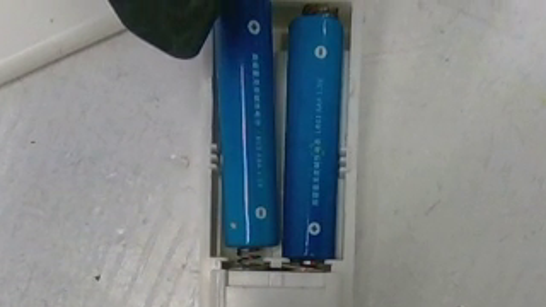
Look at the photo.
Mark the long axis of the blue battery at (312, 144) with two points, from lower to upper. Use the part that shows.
(305, 262) and (319, 11)
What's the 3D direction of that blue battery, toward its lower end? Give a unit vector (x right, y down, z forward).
[-0.06, 0.96, -0.27]
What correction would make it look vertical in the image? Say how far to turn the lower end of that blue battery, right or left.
turn it right by 3°
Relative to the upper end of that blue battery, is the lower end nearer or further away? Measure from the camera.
nearer
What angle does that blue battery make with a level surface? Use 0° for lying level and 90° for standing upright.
2°
